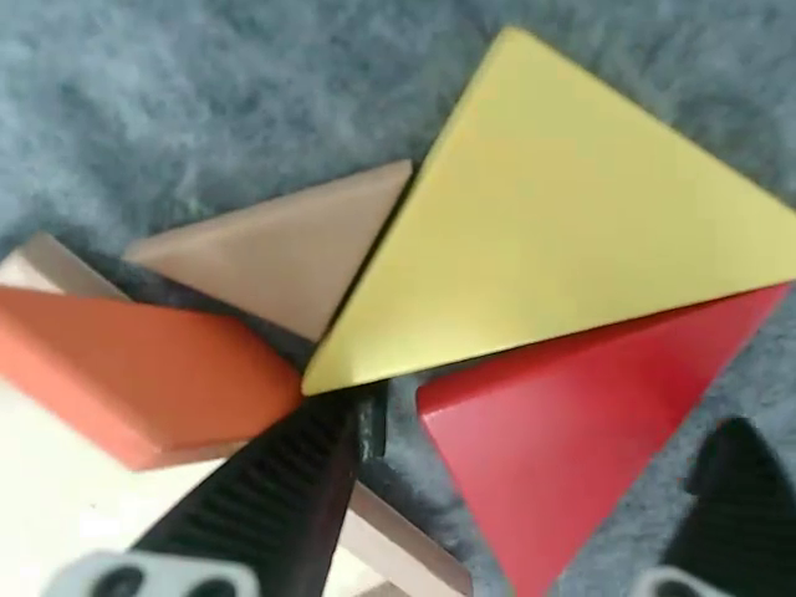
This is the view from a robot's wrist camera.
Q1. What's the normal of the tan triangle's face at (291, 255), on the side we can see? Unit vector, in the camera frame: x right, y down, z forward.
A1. [0.03, 0.51, -0.86]

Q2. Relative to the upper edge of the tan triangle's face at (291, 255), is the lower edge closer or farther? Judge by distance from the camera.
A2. Farther.

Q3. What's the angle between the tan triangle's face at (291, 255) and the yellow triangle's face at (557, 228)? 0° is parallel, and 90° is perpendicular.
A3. 1°.

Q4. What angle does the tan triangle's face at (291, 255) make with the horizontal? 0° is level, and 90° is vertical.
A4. 3°.

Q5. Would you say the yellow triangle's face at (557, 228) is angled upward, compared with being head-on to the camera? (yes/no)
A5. No.

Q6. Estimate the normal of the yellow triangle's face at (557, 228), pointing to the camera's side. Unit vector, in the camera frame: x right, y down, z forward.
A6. [0.02, 0.50, -0.87]

